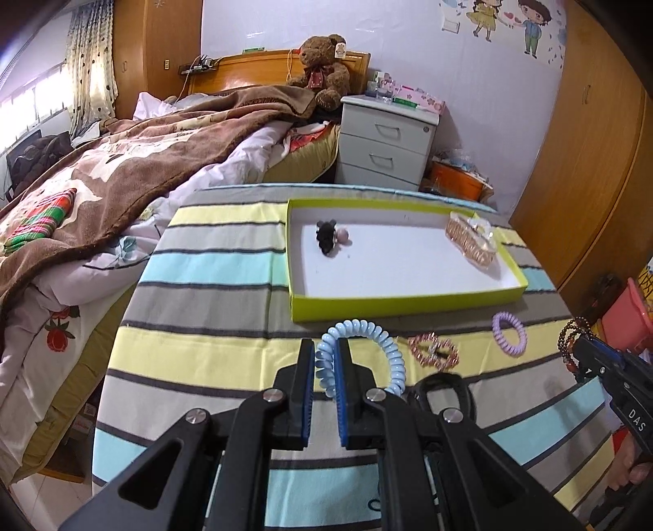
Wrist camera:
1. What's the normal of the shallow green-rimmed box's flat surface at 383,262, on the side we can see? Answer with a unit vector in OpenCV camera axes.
x=0.10, y=-0.70, z=-0.70
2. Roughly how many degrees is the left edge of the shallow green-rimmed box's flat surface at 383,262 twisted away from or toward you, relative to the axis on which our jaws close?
Toward me by 5 degrees.
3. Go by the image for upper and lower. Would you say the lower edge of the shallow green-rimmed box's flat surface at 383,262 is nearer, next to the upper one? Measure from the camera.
Yes.
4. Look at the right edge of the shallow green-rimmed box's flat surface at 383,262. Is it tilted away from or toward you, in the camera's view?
Away from me.
